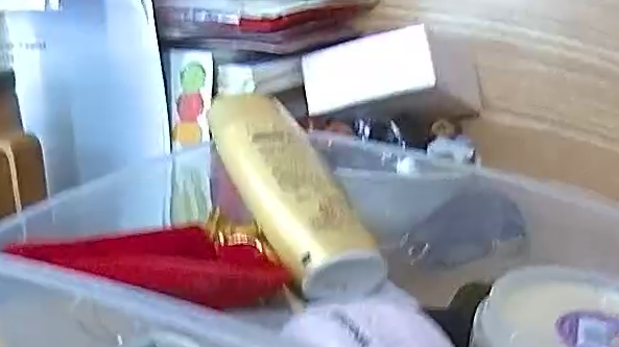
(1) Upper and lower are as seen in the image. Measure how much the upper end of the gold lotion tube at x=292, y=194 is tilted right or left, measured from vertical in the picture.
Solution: left by 31 degrees
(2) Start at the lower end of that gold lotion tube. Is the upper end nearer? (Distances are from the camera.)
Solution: no
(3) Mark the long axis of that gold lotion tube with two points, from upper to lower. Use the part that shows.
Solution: x=227, y=91 and x=354, y=300
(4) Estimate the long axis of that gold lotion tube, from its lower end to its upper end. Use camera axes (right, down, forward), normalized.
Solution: (-0.41, -0.68, 0.62)
